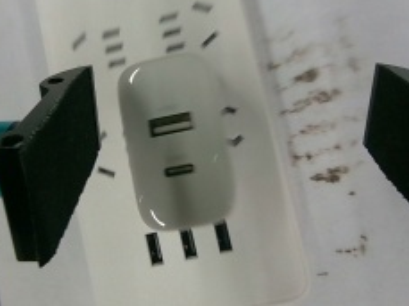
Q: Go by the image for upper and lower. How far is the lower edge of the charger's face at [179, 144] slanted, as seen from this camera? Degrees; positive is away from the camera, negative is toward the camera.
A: 2
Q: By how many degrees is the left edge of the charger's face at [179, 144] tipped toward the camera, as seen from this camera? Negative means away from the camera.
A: -7
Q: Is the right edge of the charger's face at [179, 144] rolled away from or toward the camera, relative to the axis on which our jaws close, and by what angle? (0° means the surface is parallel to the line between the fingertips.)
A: 6 deg toward
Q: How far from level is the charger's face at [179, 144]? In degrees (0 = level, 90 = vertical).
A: 4 deg
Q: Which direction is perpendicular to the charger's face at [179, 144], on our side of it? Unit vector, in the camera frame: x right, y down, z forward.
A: [-0.07, 0.05, -1.00]
